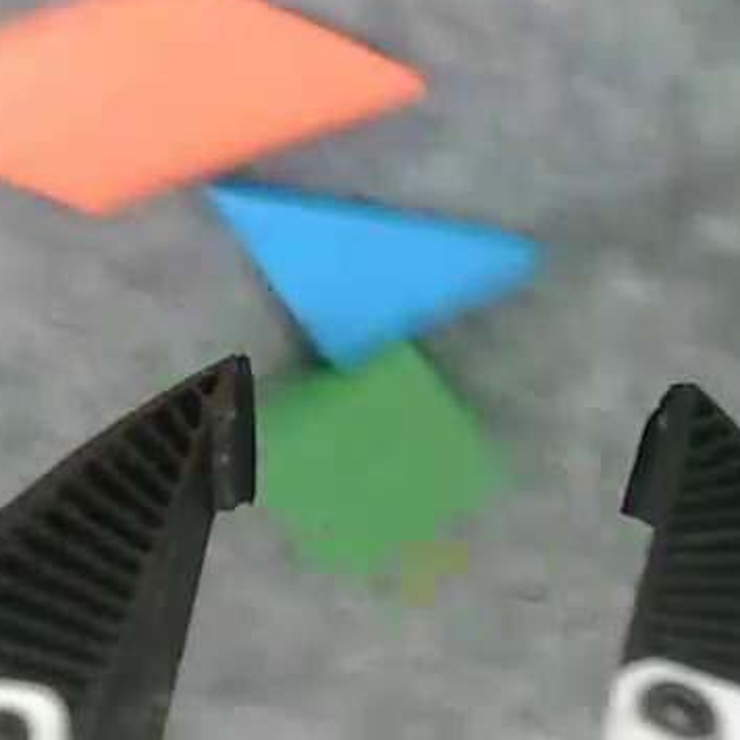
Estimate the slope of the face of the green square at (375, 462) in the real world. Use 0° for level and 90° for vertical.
2°
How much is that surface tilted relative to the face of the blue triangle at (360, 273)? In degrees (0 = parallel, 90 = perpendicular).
3°
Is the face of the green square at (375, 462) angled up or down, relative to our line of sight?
down
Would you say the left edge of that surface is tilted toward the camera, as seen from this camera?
yes
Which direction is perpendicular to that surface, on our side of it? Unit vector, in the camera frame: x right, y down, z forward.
[0.26, 0.51, -0.82]
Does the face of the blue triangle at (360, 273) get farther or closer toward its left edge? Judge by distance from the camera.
closer
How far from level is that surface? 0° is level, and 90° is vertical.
3°
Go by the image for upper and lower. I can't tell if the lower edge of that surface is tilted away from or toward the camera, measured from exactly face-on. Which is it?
away from the camera
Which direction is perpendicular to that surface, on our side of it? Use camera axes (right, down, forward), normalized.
[0.26, 0.46, -0.85]
